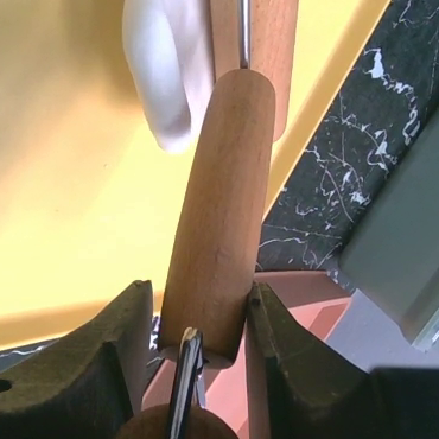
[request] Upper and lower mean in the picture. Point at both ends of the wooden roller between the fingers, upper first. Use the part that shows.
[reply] (250, 70) and (189, 363)
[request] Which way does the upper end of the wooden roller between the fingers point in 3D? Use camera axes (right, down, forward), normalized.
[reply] (0.19, -0.90, 0.38)
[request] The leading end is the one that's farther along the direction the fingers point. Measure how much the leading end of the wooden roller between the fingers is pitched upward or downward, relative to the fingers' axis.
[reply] 19° upward
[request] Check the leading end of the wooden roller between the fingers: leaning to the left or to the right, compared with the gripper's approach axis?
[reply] to the right
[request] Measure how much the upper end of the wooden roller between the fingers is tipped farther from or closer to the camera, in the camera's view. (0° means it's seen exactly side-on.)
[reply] 25° farther from the camera
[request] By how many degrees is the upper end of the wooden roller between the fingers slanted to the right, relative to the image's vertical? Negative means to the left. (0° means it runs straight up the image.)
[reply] 12
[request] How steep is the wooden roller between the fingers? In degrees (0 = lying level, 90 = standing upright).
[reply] 33°
